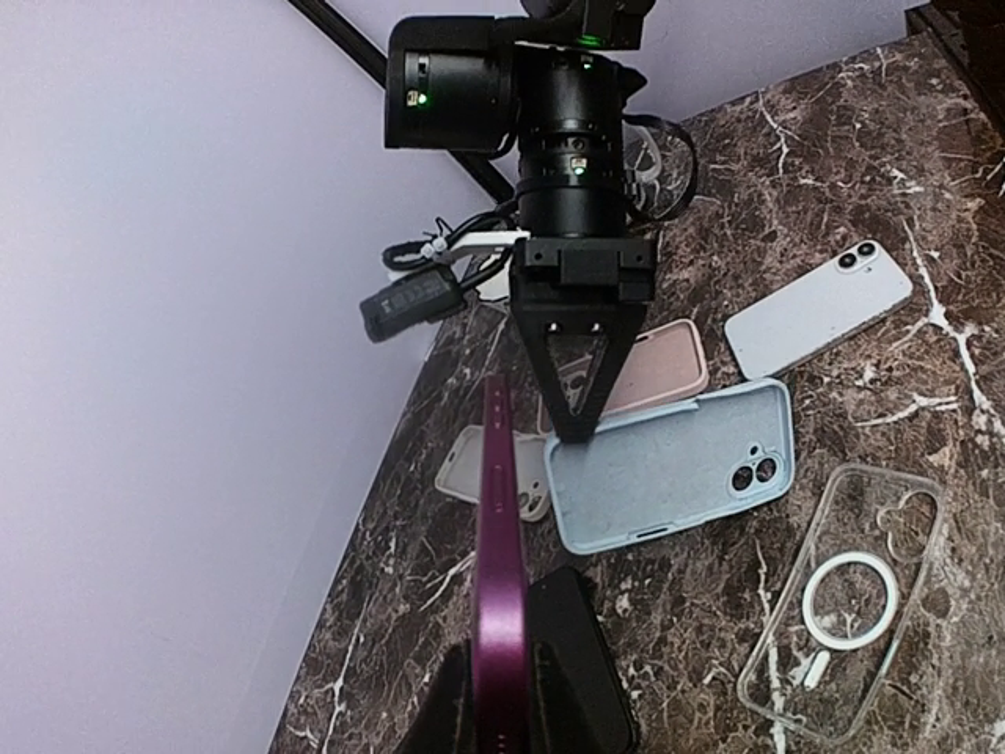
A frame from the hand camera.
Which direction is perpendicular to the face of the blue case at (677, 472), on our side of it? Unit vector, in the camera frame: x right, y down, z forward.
x=0.01, y=0.14, z=-0.99
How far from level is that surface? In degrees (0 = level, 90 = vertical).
63 degrees
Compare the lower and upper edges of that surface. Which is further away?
lower
